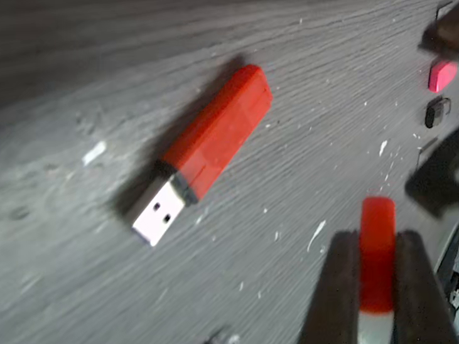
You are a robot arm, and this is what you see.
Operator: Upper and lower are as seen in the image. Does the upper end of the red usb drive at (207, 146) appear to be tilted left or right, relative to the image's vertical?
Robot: right
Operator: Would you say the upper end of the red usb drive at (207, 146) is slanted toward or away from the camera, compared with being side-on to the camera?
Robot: away
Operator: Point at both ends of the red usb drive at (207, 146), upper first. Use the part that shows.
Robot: (265, 72) and (138, 235)
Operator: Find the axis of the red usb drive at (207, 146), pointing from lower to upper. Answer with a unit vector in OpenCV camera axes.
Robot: [0.58, -0.79, 0.21]
